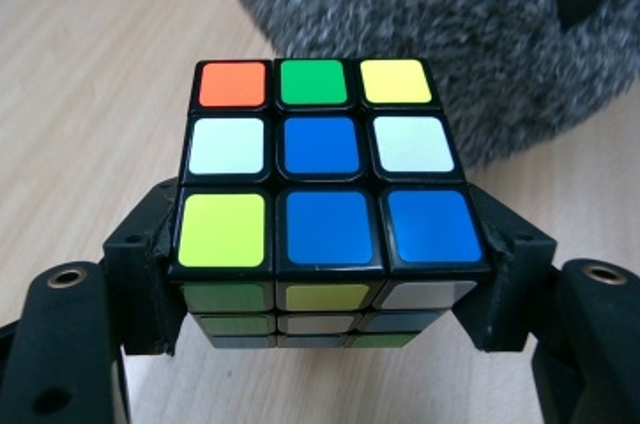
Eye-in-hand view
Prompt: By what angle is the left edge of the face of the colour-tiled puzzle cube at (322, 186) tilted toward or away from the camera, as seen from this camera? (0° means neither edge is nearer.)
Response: toward by 6 degrees

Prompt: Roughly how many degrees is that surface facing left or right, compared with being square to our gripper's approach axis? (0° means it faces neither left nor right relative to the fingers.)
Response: 0 degrees

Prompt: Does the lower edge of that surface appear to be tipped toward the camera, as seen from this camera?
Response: yep

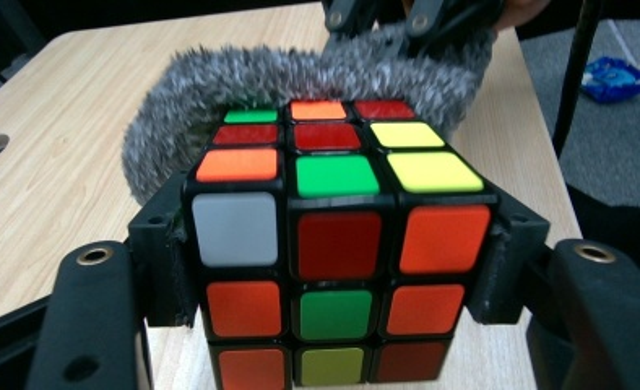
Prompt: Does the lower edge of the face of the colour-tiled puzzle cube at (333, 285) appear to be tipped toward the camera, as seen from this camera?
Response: nope

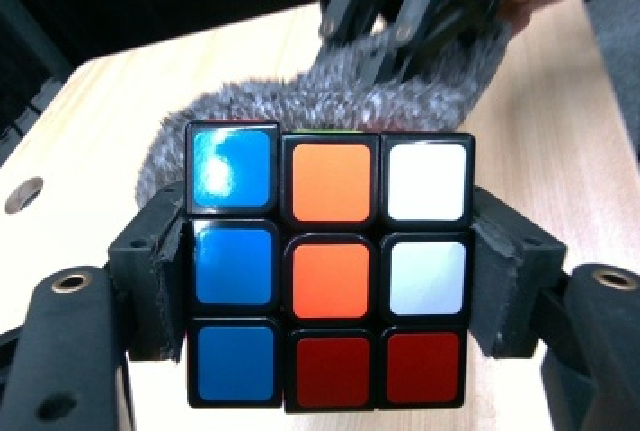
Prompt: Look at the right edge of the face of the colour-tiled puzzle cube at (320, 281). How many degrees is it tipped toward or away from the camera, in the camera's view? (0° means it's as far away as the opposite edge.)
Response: away by 5 degrees

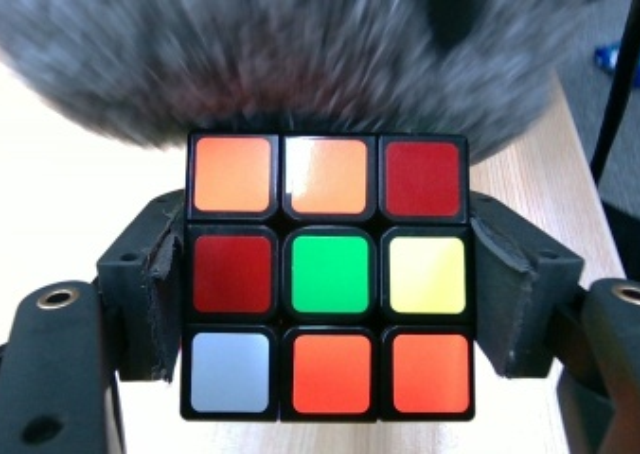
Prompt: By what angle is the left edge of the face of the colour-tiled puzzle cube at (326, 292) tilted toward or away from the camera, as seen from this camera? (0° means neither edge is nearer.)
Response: toward by 5 degrees

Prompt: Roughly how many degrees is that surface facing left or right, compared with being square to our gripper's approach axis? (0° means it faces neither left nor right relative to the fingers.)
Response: 0 degrees

